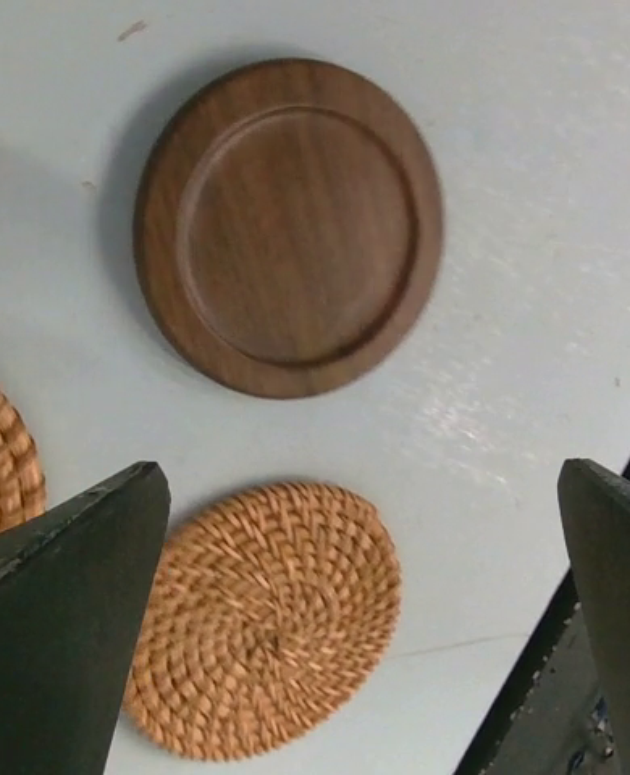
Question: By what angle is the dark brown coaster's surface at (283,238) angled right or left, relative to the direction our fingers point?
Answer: 32° right

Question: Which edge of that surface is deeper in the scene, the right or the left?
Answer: the right edge

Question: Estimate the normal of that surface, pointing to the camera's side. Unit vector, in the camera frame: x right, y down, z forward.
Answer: [0.41, 0.31, -0.86]

